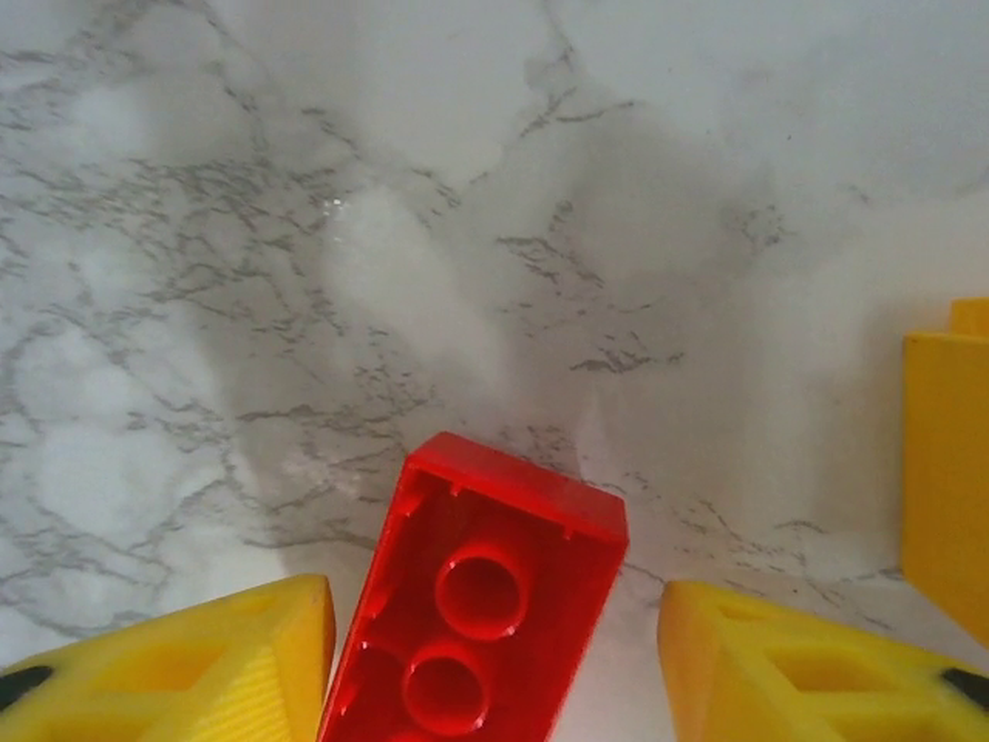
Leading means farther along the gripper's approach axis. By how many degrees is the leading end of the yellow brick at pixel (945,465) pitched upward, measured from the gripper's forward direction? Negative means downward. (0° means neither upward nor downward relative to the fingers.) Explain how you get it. Ends: upper (944,300); lower (946,639)
Axis, lower to upper (right, down, forward): (-0.05, -1.00, -0.06)
Fingers: (0.01, -0.41, 0.91)
Result: 69
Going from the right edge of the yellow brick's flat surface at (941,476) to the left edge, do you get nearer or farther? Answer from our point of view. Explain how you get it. Normal (right, down, forward): (-0.99, 0.05, 0.14)
Result: Farther
